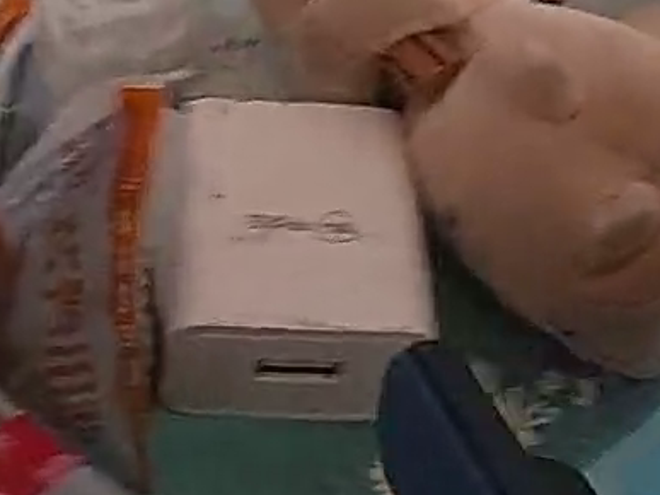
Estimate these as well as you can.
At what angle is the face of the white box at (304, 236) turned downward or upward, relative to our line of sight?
Up by 39°.
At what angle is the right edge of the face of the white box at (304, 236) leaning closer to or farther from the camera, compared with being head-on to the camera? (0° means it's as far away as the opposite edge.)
Farther by 10°.
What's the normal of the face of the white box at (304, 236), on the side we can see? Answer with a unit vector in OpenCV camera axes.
[0.16, -0.61, -0.78]
